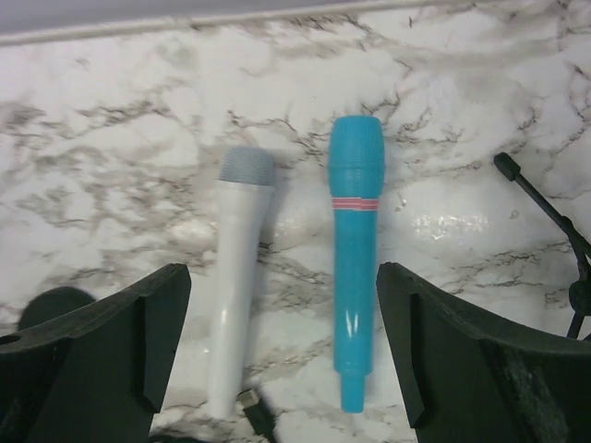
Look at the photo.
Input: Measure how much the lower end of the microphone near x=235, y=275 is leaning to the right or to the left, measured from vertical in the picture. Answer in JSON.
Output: {"direction": "left", "degrees": 6}
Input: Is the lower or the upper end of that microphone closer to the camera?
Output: upper
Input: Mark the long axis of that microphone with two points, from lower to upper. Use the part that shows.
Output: x=220, y=418 and x=250, y=147
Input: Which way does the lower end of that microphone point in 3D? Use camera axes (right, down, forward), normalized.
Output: (-0.13, 0.98, 0.16)
